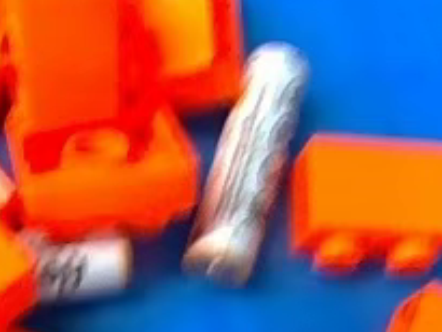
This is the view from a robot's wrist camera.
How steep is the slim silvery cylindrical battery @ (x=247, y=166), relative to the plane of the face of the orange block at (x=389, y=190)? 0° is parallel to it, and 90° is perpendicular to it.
1°
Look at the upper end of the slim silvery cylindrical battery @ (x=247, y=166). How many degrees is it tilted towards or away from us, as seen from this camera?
away from us by 30°
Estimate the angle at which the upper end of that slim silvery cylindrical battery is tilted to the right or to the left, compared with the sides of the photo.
to the right by 17°
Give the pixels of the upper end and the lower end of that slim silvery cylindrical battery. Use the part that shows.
(x=285, y=44) and (x=213, y=279)
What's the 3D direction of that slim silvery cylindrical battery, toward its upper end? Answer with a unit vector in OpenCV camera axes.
(0.26, -0.83, 0.49)
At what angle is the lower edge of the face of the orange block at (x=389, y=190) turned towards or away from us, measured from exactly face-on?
towards us by 25°
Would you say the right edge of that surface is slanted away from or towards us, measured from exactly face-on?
away from us
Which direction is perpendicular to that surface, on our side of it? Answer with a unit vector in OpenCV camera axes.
(0.22, -0.42, -0.88)
